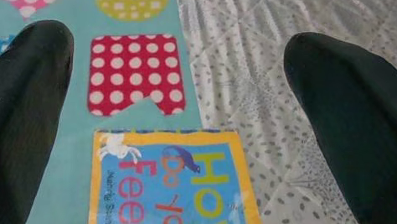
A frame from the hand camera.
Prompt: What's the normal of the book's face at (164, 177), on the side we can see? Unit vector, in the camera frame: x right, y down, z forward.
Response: (0.21, -0.53, -0.82)

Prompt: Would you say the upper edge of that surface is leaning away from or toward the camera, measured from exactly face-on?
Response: away

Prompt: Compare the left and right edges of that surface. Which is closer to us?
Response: left

